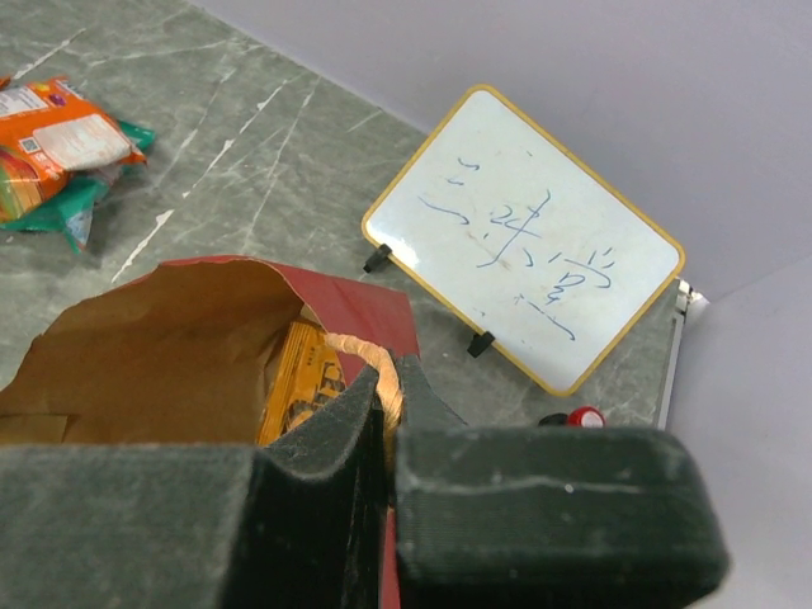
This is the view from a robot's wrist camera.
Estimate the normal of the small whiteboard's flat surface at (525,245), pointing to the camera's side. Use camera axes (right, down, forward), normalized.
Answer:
x=-0.06, y=0.05, z=-1.00
